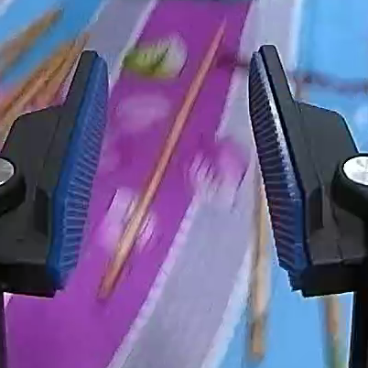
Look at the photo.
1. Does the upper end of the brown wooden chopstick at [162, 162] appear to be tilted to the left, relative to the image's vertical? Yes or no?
no
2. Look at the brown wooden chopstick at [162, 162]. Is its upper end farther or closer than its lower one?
farther
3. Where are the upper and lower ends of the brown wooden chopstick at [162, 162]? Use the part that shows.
[221, 24] and [99, 297]
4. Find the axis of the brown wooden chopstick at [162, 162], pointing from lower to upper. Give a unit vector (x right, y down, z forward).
(0.27, -0.73, 0.63)
